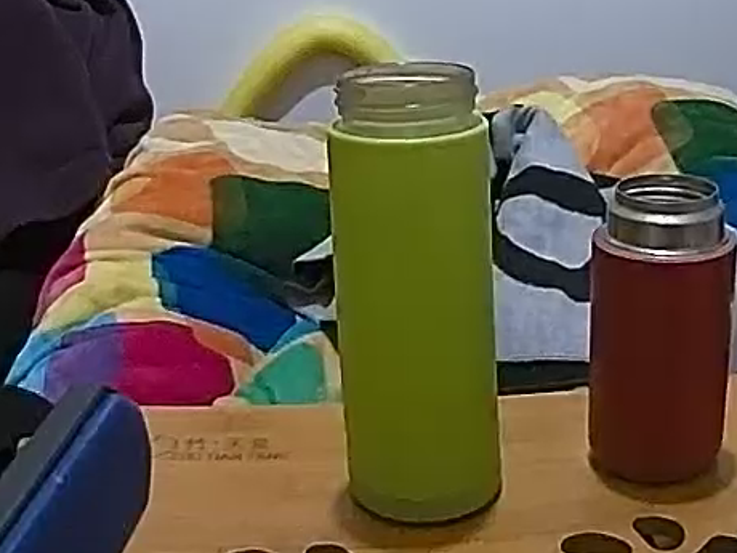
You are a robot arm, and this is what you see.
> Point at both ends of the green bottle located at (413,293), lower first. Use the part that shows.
(422,522) and (409,63)
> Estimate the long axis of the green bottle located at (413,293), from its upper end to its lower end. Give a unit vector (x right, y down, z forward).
[0.03, 0.93, 0.35]
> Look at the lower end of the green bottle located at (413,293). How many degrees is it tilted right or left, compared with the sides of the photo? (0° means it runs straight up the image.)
Right by 2 deg
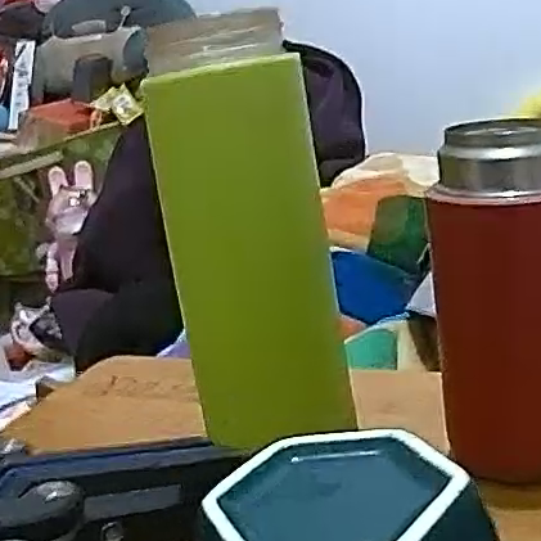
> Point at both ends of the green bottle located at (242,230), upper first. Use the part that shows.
(209,16) and (279,444)
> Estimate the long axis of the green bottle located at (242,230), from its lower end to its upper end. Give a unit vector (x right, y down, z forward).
[-0.15, -0.95, -0.26]
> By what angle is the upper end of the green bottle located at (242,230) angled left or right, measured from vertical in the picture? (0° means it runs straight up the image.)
Left by 9 deg
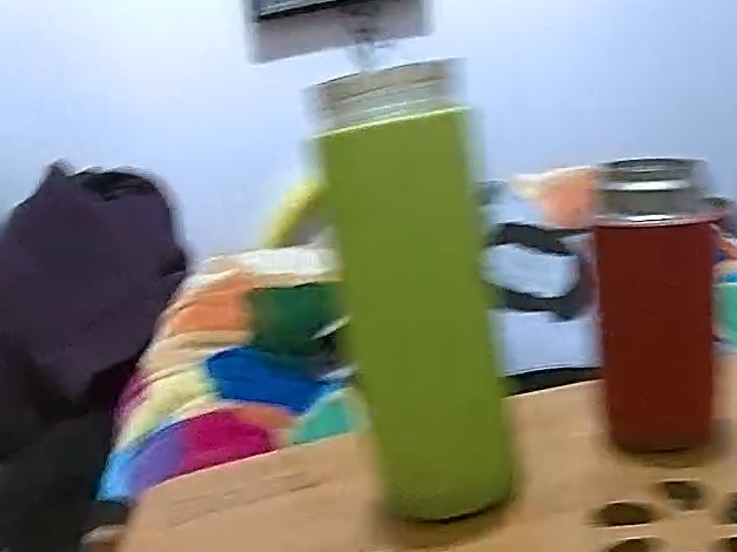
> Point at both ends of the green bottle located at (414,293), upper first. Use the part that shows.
(382,69) and (456,517)
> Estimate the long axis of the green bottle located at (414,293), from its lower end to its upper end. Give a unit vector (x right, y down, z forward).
[-0.19, -0.96, -0.21]
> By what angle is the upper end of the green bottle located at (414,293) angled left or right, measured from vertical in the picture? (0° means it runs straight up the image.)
Left by 9 deg
